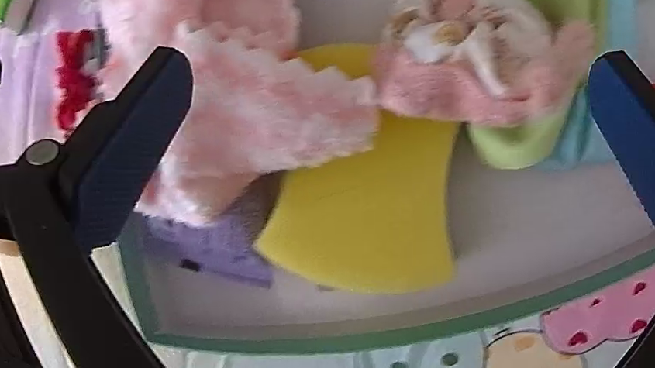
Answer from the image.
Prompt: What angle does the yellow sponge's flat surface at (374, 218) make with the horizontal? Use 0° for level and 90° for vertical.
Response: 5 deg

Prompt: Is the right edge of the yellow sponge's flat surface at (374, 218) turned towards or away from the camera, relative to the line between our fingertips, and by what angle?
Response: Towards by 5 deg

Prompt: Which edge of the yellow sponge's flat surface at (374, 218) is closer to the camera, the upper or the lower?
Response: Upper

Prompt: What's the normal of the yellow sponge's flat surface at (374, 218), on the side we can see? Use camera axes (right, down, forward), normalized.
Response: (-0.21, 0.14, -0.97)

